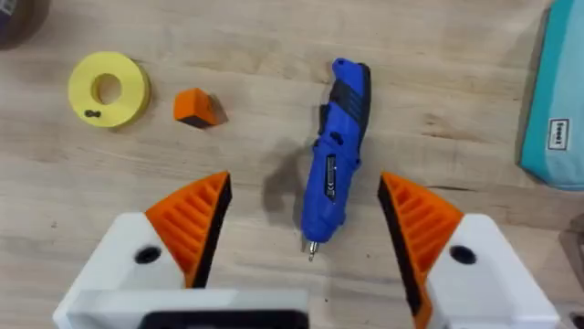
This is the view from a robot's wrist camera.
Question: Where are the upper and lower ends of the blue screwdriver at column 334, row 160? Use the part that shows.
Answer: column 358, row 61 and column 311, row 257

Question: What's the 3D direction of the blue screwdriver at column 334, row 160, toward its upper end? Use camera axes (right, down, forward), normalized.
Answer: [0.24, -0.97, 0.05]

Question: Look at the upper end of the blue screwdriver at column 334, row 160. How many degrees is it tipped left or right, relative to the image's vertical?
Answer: Right by 13 degrees.

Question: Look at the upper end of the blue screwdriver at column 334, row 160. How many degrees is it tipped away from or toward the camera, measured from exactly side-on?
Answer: Away from the camera by 6 degrees.

